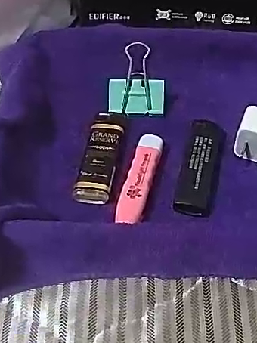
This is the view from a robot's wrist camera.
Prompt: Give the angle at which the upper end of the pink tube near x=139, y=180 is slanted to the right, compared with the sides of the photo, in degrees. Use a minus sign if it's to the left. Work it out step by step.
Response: Ends: upper x=153, y=134; lower x=126, y=226
Result: 16

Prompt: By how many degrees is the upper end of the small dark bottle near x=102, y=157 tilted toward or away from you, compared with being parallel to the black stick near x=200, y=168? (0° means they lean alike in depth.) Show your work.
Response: Ends: upper x=114, y=108; lower x=89, y=205
Axis, lower to upper (right, down, forward): x=0.14, y=-0.72, z=0.68
Other ends: upper x=210, y=121; lower x=190, y=216
Other axis, lower to upper: x=0.25, y=-0.72, z=0.65
Result: away by 3°

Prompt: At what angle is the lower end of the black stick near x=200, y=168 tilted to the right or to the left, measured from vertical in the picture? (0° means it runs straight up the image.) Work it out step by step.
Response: Ends: lower x=190, y=216; upper x=210, y=121
Result: left by 12°

